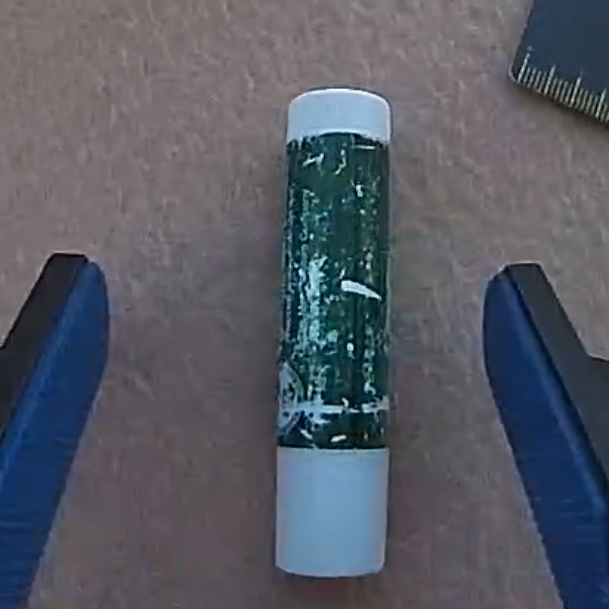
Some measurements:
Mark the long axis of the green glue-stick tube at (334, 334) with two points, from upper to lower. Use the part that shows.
(338, 89) and (328, 577)
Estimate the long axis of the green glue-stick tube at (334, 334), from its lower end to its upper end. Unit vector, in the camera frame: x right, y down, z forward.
(0.02, -1.00, 0.09)
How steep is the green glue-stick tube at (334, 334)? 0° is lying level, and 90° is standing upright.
1 deg.
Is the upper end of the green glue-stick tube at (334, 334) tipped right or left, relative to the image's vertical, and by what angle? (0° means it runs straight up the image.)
Right by 1 deg.
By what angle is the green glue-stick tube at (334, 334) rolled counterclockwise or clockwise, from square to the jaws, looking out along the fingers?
Clockwise by 2 deg.
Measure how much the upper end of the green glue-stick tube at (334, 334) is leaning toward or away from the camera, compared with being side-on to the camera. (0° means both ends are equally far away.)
Away by 4 deg.
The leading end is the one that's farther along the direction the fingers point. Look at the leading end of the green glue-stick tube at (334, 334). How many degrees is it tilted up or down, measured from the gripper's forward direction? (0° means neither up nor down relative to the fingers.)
Up by 53 deg.
